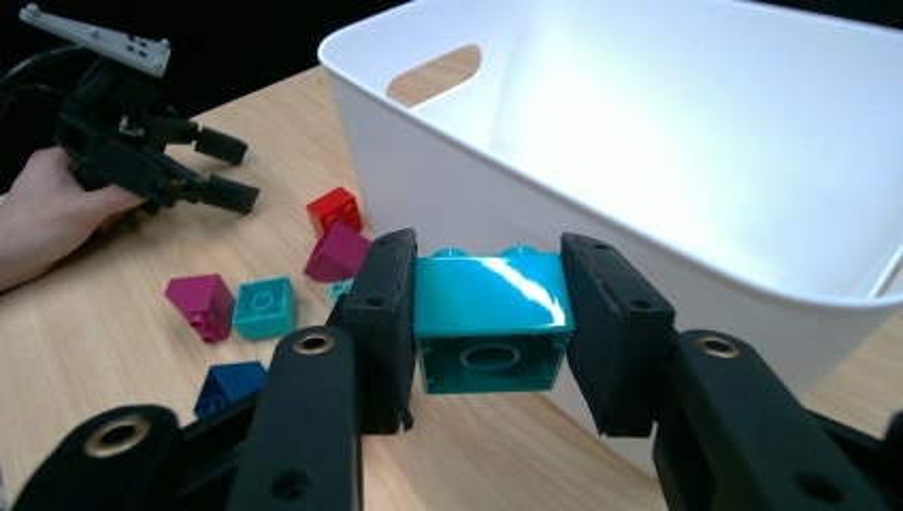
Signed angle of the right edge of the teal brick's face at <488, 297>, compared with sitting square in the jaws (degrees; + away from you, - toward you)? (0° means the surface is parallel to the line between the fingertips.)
-1

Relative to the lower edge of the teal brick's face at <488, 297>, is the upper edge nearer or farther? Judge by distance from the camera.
Farther.

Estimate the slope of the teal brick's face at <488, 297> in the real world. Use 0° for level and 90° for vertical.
9 deg.

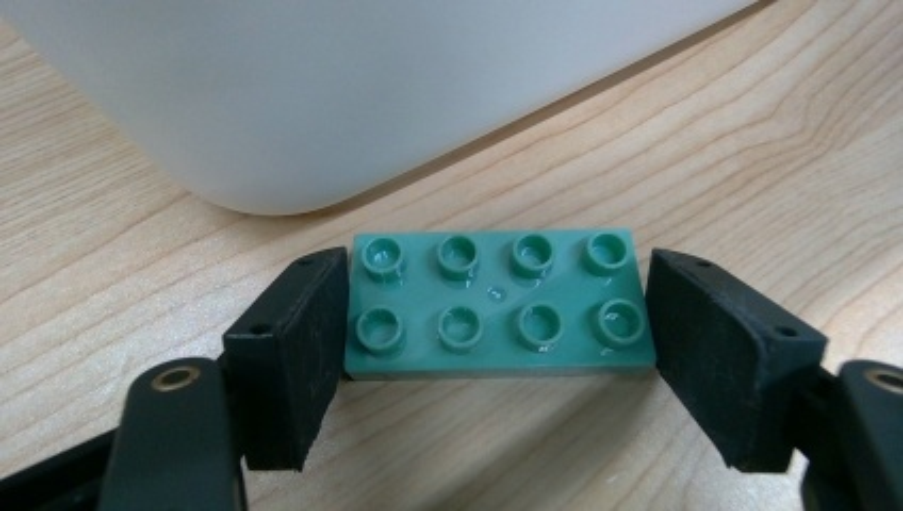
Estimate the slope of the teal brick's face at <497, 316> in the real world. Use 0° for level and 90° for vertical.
1 deg.

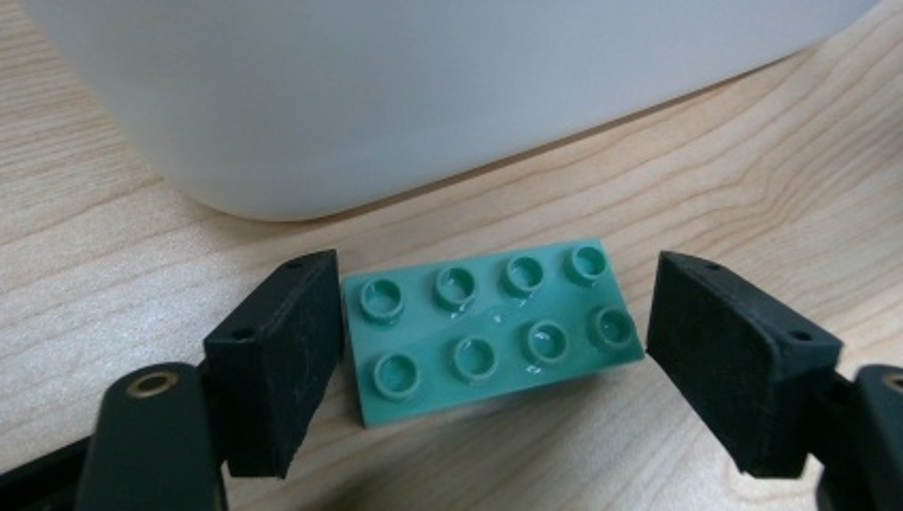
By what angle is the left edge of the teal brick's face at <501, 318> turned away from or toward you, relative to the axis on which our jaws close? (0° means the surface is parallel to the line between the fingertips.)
Toward by 11 deg.

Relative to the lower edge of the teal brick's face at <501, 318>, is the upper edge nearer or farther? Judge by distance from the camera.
Farther.

